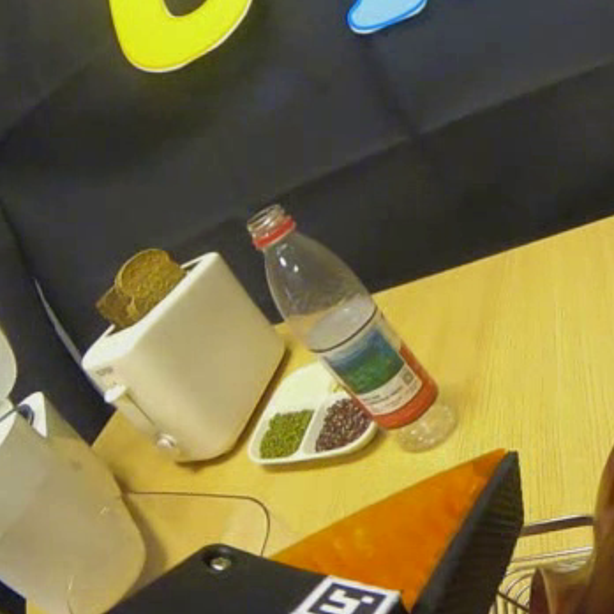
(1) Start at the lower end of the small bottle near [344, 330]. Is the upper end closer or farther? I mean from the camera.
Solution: Closer
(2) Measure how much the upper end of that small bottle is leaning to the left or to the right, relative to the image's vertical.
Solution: 39 deg left
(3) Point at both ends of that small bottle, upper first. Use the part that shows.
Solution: [259, 212] and [442, 439]
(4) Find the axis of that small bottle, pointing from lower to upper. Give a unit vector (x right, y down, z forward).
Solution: [-0.57, -0.80, -0.19]
